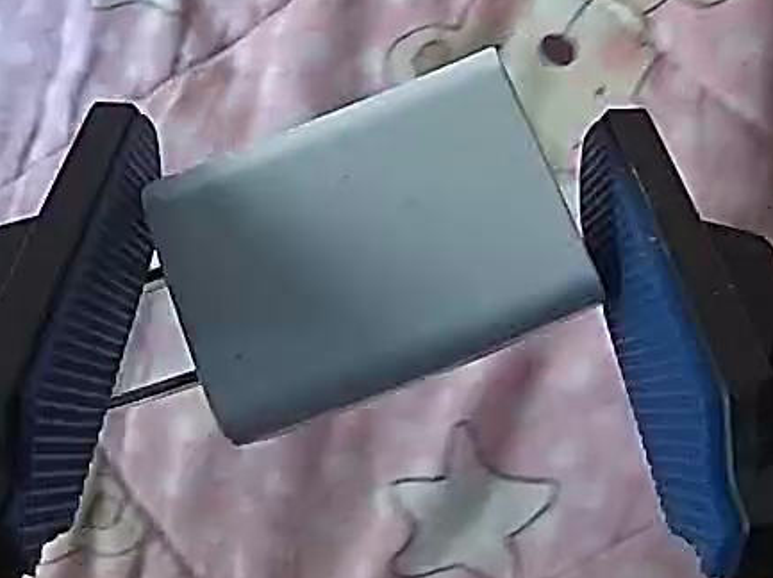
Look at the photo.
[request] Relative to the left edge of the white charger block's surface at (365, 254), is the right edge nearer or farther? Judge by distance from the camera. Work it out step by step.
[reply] Normal (right, down, forward): x=-0.14, y=-0.03, z=-0.99
Result: nearer
